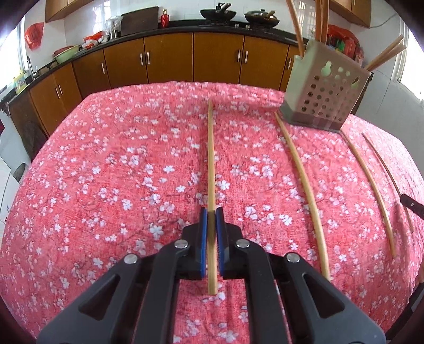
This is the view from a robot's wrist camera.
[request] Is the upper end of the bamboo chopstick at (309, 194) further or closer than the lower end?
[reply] Further.
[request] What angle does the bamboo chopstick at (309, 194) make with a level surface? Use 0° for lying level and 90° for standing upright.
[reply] 0°.
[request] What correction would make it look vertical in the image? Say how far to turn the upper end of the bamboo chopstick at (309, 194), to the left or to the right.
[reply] Turn it 17° to the right.
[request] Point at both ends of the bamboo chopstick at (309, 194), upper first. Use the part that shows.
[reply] (275, 112) and (326, 281)
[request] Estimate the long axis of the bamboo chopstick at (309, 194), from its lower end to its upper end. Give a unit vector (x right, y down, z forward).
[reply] (0.03, -0.78, 0.63)
